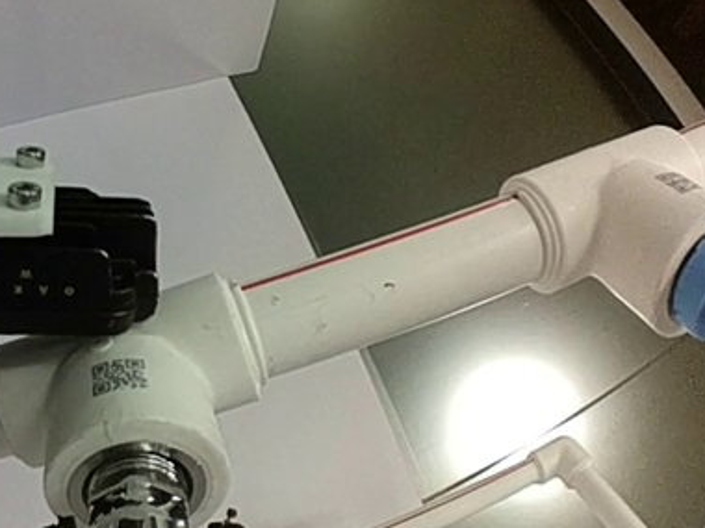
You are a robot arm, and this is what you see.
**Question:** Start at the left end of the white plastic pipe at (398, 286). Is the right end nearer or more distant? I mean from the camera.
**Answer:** More distant

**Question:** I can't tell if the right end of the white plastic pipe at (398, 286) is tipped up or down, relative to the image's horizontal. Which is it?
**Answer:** Up

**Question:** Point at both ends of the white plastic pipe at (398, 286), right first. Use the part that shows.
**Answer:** (537, 231) and (257, 336)

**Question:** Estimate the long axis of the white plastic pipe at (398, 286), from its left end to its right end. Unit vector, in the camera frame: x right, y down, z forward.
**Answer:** x=0.90, y=-0.31, z=0.32

